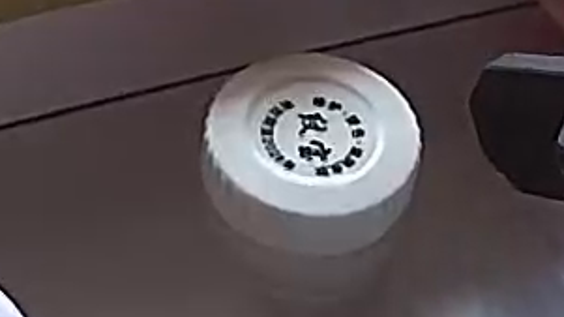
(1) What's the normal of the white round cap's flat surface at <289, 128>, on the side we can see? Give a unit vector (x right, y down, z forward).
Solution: (0.08, -0.62, -0.78)
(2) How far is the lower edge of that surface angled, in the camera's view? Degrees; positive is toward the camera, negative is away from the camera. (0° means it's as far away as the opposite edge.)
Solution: 40
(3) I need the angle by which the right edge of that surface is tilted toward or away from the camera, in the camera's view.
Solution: away by 6°
